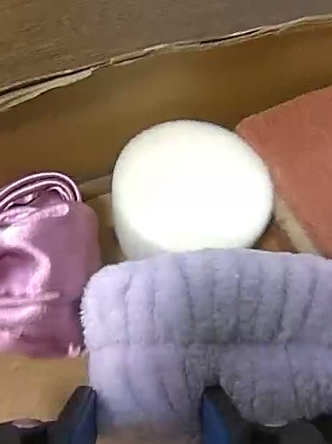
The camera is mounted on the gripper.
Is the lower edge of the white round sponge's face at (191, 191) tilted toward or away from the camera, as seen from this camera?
Toward.
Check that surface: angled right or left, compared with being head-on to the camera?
Right.
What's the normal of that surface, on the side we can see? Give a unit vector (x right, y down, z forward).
[0.14, -0.49, -0.86]
